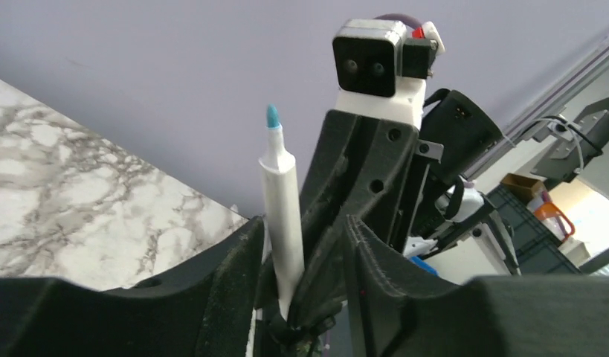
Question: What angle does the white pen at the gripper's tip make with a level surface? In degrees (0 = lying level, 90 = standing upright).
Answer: 48 degrees

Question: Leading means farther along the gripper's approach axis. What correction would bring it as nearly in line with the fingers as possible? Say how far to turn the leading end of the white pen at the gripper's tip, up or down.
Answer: turn it 74 degrees down

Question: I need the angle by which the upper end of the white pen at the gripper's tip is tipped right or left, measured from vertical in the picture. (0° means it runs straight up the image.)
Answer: 5 degrees left

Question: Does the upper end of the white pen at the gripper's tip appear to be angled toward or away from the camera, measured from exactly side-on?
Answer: toward the camera

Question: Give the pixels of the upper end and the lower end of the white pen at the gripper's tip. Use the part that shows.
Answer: [273, 105] and [293, 319]

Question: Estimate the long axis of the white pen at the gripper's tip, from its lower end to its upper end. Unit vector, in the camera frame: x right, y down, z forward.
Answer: [-0.04, -0.83, -0.55]

